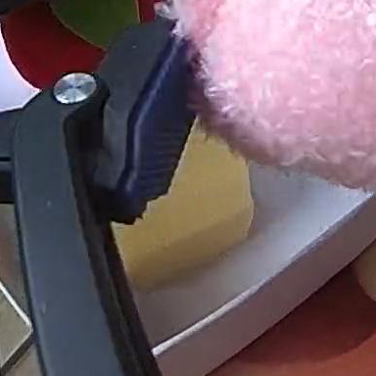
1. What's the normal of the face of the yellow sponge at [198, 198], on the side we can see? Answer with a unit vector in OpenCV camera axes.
(0.06, -0.38, -0.92)
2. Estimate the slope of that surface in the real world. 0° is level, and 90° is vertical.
14 deg.
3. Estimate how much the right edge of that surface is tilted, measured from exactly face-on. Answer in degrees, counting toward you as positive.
-4
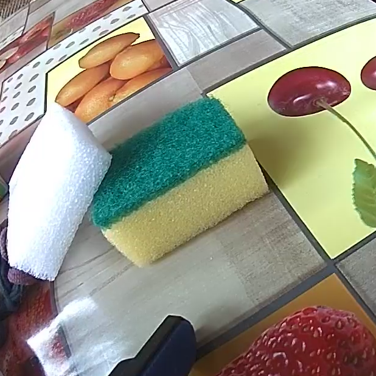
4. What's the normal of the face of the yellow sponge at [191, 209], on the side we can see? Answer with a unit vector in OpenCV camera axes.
(0.27, 0.57, -0.78)
